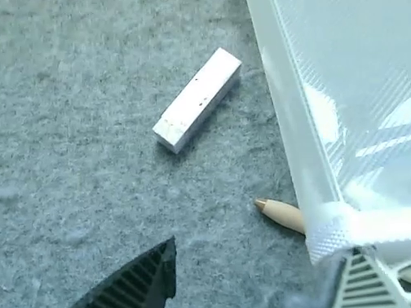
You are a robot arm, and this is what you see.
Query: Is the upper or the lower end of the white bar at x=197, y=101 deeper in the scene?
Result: Upper
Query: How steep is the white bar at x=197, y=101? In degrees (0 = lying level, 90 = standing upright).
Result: 2 degrees
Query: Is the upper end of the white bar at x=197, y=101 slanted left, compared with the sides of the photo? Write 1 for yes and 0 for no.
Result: 0
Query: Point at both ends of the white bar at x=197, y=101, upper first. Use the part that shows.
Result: x=232, y=55 and x=164, y=144
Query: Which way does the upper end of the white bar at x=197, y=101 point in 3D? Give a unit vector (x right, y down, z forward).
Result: (0.59, -0.77, 0.24)
